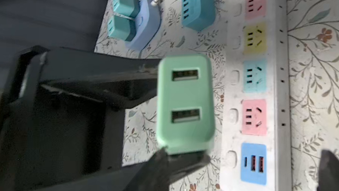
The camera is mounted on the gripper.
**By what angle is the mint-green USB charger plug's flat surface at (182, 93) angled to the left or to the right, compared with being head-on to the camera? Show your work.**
Normal (right, down, forward): (-0.09, -0.29, -0.95)
Result: left by 3 deg

